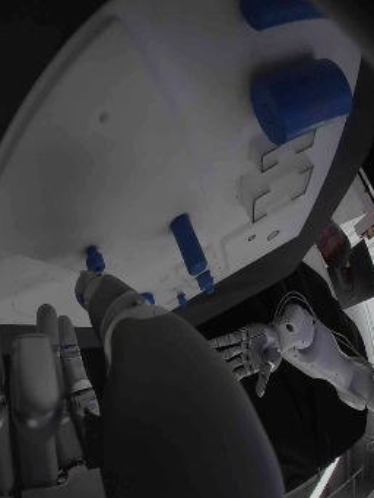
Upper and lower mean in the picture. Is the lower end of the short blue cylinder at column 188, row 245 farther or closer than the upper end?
Closer
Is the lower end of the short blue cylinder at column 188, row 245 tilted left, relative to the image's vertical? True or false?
False
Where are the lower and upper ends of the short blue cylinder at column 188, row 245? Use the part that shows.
column 199, row 273 and column 177, row 217
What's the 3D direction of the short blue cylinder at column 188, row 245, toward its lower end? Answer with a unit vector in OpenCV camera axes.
[0.41, 0.84, -0.37]
